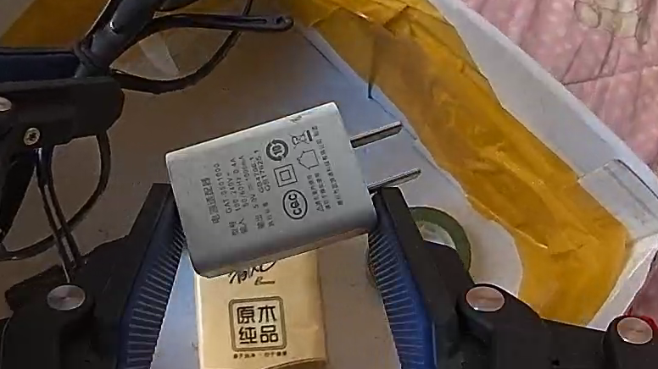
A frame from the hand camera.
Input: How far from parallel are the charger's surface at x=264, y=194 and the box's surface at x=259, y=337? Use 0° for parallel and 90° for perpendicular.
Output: 4°.
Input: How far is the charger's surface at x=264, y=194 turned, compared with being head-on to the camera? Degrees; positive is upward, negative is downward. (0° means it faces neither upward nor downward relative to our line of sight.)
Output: 12
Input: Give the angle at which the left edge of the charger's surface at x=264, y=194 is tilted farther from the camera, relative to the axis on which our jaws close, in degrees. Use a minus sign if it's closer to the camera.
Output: 5
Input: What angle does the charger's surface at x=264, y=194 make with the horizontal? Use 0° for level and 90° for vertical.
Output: 1°.
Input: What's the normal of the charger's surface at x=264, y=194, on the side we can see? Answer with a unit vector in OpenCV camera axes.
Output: x=0.01, y=-0.22, z=-0.97
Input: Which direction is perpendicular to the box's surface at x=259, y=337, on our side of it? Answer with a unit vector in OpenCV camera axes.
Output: x=-0.06, y=-0.24, z=-0.97
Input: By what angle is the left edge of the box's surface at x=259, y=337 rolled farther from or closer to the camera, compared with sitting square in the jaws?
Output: Farther by 9°.
